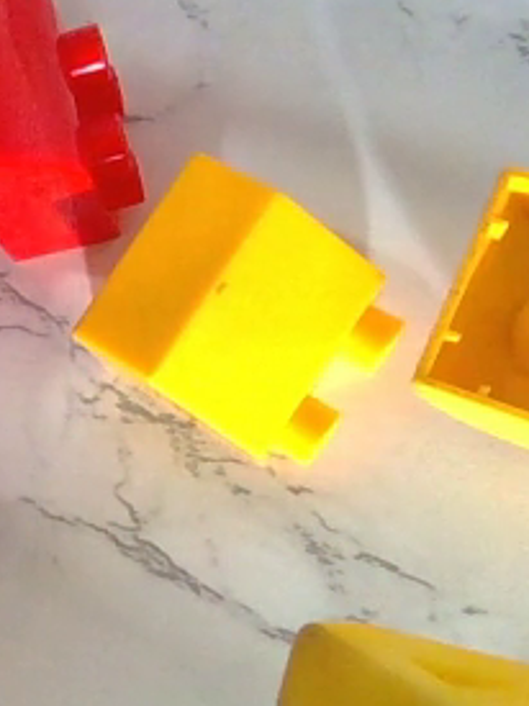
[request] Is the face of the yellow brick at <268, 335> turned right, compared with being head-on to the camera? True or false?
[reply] true
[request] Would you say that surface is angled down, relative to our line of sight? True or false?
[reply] true
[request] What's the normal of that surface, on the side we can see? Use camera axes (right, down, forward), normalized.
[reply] [0.60, 0.27, -0.75]
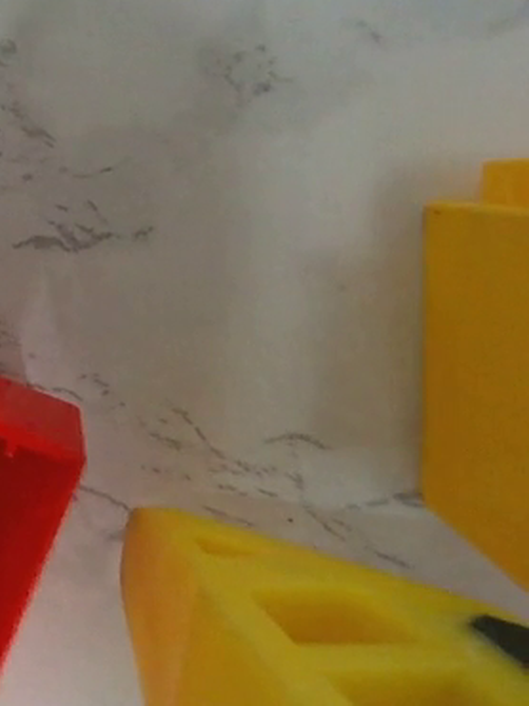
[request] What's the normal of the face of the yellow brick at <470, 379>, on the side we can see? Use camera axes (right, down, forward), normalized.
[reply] [-0.96, 0.05, -0.28]
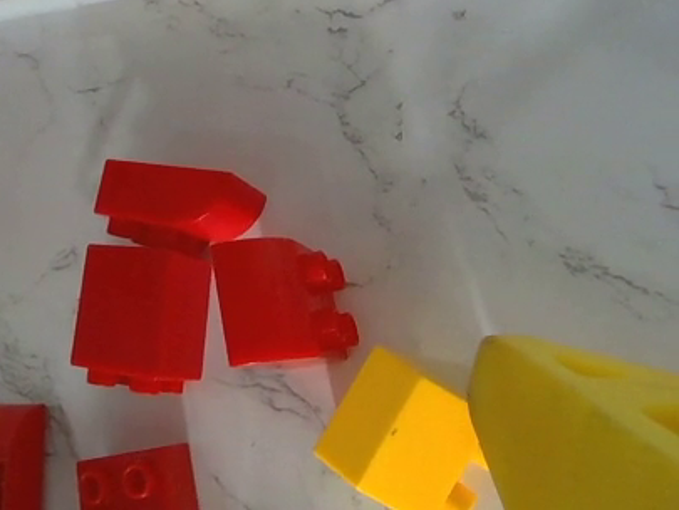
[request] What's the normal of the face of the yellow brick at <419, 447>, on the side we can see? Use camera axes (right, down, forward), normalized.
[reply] [0.43, 0.27, -0.86]
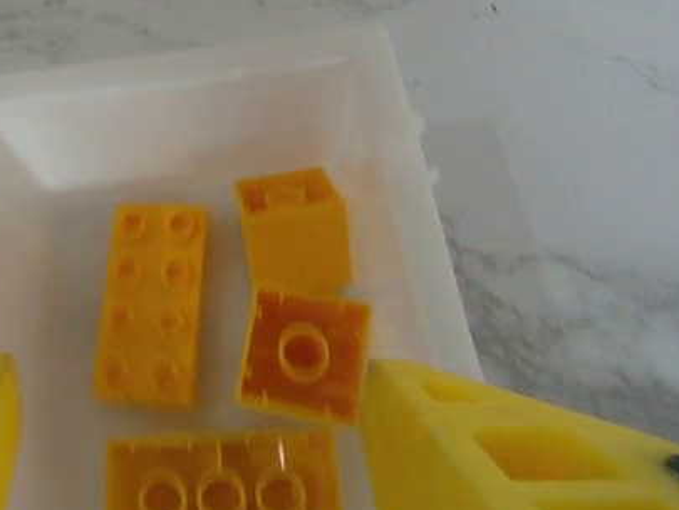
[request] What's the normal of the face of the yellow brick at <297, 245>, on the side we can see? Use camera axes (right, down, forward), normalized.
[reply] [0.10, -0.30, -0.95]
